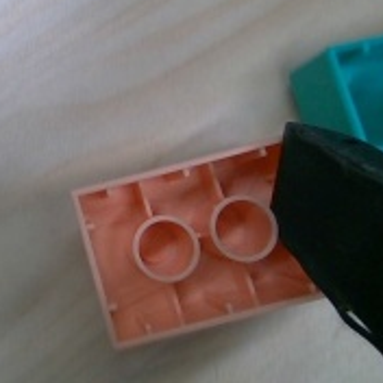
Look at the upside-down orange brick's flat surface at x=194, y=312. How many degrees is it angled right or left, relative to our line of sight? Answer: right by 9 degrees
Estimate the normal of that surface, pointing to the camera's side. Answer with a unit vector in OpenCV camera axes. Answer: (0.15, -0.04, -0.99)
